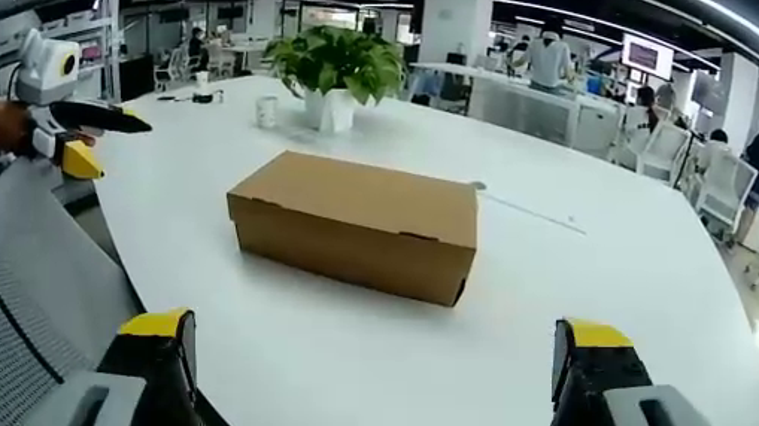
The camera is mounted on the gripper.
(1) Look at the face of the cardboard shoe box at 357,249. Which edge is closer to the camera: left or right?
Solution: right
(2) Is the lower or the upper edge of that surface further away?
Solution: lower
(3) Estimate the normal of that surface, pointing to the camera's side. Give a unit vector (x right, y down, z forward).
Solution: x=-0.26, y=0.52, z=-0.81
